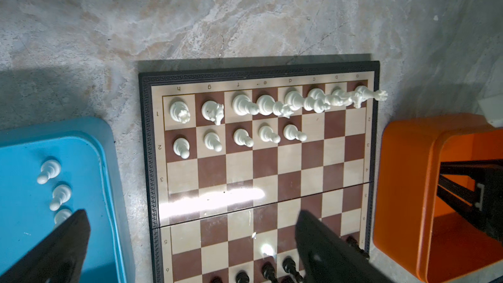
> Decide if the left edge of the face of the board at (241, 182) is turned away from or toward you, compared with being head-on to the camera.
toward
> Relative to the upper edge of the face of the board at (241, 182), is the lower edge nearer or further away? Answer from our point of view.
further away
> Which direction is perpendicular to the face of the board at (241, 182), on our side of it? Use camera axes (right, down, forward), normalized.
(0.48, 0.29, -0.83)
